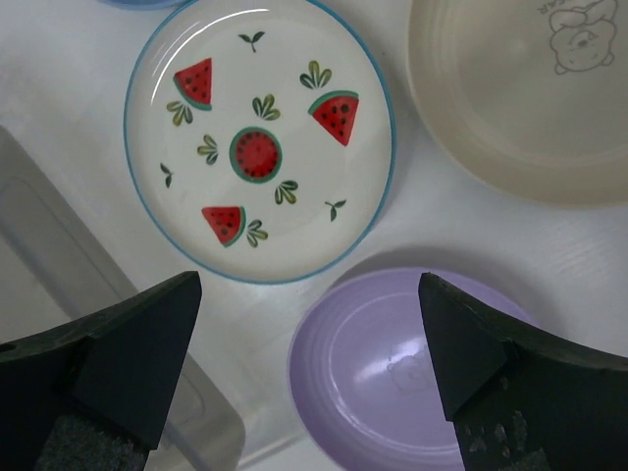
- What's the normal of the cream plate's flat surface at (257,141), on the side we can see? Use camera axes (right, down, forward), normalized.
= (-0.28, 0.27, -0.92)
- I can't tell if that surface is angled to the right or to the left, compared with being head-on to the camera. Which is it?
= Left
